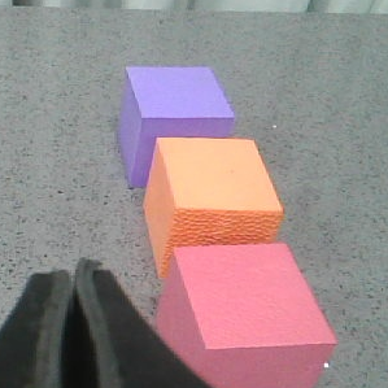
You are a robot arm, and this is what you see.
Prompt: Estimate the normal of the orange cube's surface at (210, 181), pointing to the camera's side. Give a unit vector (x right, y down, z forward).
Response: (0.19, -0.73, -0.66)

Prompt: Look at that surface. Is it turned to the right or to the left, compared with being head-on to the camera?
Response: right

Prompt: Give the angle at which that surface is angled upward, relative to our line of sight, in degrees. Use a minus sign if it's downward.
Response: 50

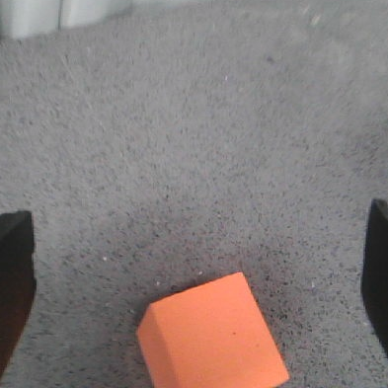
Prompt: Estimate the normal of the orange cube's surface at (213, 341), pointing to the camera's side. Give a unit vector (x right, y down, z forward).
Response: (0.21, -0.54, -0.81)

